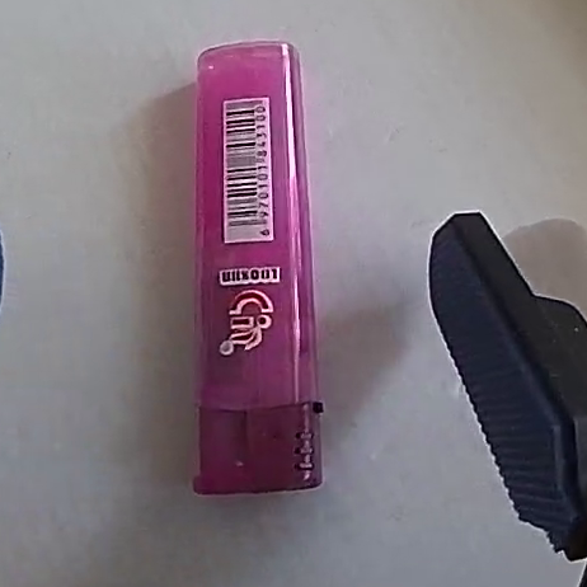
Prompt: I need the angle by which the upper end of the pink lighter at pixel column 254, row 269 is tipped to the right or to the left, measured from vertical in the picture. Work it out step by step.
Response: Ends: upper column 245, row 42; lower column 260, row 494
Result: left by 2°

